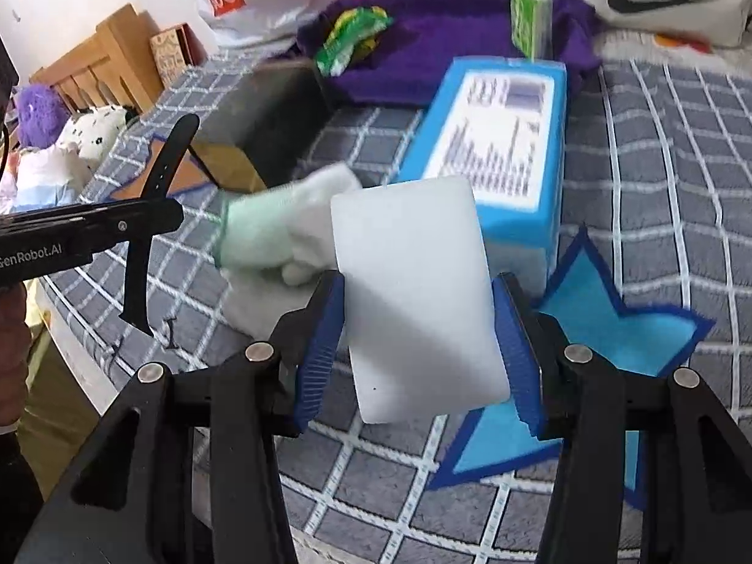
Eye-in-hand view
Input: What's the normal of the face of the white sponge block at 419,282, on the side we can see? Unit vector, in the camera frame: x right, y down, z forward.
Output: x=-0.21, y=-0.21, z=-0.96
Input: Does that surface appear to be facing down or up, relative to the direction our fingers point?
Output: Up.
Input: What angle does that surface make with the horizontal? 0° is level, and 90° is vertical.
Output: 15 deg.
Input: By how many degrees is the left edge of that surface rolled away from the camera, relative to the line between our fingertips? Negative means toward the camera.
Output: 6
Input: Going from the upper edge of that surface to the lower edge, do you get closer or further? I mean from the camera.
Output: Closer.
